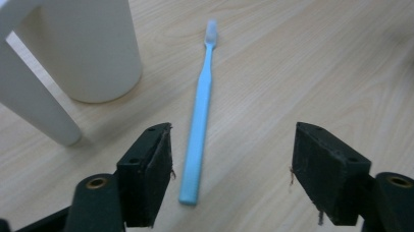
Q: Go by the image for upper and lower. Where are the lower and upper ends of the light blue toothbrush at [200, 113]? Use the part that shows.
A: [187, 204] and [214, 19]
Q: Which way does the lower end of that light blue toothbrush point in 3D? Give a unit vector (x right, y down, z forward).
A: (-0.10, 0.82, -0.57)
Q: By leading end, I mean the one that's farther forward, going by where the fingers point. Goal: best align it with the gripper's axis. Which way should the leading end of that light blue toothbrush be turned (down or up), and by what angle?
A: turn it down by 39 degrees
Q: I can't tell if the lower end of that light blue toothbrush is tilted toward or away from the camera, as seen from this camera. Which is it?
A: toward
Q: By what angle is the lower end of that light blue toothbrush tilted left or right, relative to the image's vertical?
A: left by 8 degrees
